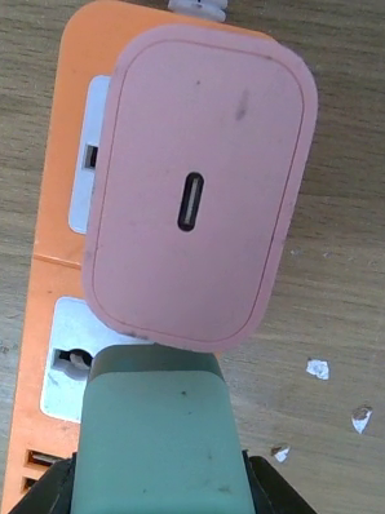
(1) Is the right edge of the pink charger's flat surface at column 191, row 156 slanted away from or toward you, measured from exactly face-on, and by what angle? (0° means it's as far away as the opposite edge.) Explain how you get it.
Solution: Normal (right, down, forward): (0.02, 0.34, -0.94)
Result: Away by 1°
